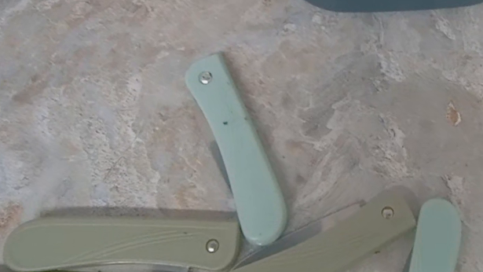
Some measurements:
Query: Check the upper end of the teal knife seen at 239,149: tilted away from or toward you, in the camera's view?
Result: away
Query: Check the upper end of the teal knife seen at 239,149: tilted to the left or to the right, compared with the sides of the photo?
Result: left
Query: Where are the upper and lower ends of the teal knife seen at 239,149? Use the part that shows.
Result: 202,58 and 275,240
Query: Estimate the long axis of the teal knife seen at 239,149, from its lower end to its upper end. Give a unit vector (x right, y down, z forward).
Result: x=-0.37, y=-0.86, z=0.35
